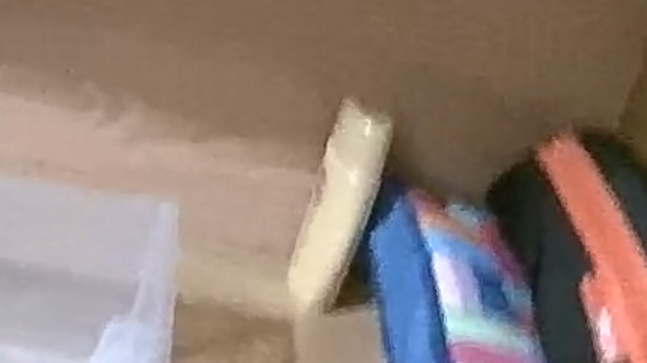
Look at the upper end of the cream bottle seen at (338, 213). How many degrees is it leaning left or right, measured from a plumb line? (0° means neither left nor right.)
1 deg left.
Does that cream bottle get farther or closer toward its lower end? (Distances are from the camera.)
Farther.
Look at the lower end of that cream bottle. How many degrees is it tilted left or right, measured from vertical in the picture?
18 deg left.
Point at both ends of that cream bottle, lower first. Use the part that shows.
(301, 318) and (371, 106)
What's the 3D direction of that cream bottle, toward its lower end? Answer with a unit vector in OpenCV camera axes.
(-0.29, 0.85, 0.43)
